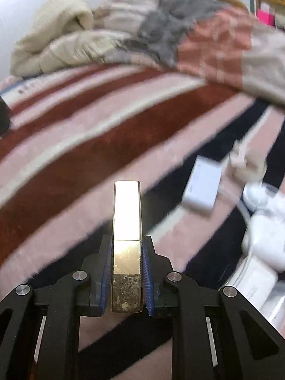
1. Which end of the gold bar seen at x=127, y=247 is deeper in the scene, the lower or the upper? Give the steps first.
Ends: lower x=128, y=312; upper x=126, y=181
Axis, upper to lower (right, down, forward): (0.06, 0.87, -0.49)
Result: Upper
